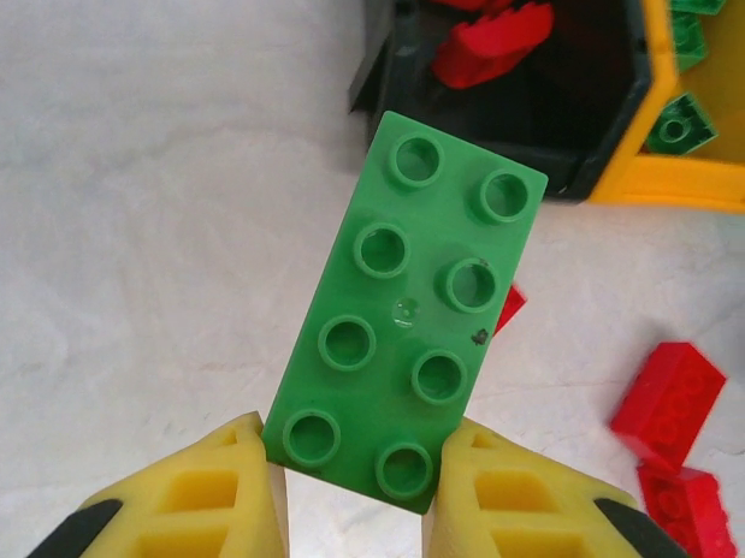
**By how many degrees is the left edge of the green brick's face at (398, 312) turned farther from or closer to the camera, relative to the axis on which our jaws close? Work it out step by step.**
Normal (right, down, forward): (0.08, -0.03, -1.00)
Line between the fingertips: (1.00, -0.01, 0.04)
Result: closer by 3 deg

